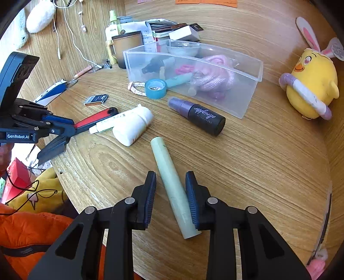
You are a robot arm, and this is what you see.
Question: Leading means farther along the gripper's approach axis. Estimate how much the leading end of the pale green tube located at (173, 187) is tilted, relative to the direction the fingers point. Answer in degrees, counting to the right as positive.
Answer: -20

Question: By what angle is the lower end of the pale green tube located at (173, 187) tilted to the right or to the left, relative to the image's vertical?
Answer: right by 19 degrees

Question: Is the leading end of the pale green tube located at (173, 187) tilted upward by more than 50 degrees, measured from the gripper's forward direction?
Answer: nope

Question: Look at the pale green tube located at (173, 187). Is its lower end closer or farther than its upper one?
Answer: closer

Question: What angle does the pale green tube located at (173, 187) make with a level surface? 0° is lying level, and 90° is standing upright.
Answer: 2 degrees

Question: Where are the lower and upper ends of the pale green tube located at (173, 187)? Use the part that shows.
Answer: (191, 237) and (156, 137)

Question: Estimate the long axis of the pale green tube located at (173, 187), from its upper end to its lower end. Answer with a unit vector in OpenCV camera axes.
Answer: [0.30, 0.70, -0.65]

